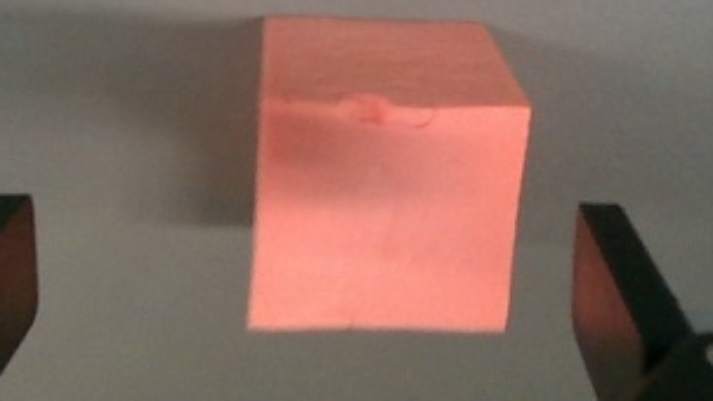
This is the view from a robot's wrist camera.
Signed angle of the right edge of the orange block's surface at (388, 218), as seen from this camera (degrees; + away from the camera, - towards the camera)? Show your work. Normal (right, down, forward): (0.06, 0.46, -0.89)
Result: 6
